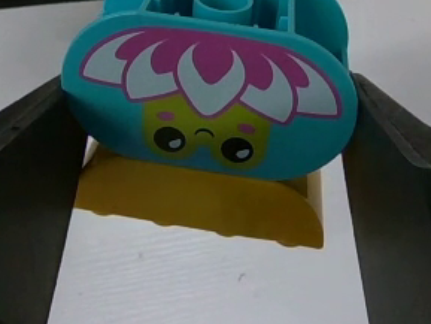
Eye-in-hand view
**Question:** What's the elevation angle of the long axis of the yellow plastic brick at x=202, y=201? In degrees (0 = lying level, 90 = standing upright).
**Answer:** 9 deg

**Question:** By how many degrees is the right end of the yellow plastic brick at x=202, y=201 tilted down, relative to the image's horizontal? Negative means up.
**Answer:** 10

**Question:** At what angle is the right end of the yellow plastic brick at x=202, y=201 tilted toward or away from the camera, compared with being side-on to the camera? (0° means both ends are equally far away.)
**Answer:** 1 deg toward the camera

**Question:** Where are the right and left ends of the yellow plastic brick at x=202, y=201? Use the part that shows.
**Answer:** x=325, y=223 and x=79, y=179

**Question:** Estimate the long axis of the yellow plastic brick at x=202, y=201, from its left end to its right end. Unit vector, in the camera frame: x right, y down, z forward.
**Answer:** [0.98, 0.18, -0.01]

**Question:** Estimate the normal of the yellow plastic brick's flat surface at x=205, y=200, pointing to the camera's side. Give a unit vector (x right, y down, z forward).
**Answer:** [-0.09, 0.46, -0.89]

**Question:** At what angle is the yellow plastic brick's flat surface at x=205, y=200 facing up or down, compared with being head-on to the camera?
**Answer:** 31 deg down

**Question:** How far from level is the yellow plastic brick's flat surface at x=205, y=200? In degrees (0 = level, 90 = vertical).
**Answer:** 25 deg

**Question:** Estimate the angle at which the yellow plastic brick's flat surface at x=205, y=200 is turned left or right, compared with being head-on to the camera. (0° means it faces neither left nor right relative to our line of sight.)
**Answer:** 7 deg left

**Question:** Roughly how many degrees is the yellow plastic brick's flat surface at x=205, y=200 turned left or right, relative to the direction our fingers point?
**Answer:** 3 deg left

